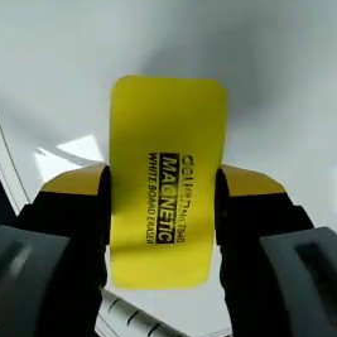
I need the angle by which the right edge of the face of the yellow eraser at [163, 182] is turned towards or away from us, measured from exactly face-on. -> Away from us by 4 degrees
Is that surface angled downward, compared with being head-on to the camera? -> Yes
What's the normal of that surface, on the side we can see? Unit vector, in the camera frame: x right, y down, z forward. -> x=0.08, y=0.27, z=-0.96
